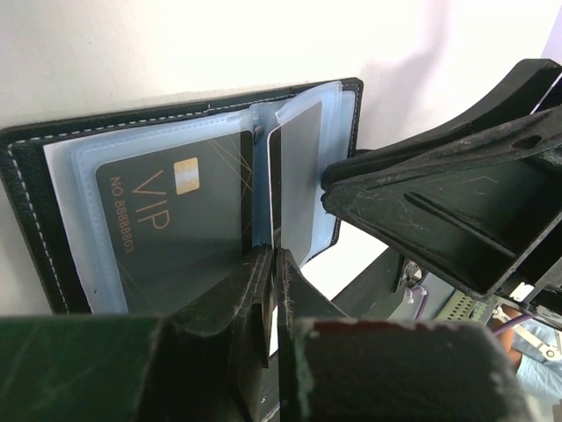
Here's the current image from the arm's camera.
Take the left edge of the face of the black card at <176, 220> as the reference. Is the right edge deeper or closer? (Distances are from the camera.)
Deeper.
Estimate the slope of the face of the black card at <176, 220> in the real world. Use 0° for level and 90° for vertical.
3°.
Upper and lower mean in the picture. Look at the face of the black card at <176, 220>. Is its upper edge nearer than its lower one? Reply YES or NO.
YES
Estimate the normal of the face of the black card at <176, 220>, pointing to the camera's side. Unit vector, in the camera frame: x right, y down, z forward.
[0.72, 0.35, -0.60]
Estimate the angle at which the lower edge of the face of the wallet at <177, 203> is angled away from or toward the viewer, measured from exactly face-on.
Away from the viewer by 22°.
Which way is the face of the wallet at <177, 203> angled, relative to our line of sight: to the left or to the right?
To the right.
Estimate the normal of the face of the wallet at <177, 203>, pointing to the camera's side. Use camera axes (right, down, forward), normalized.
[0.72, 0.34, -0.61]
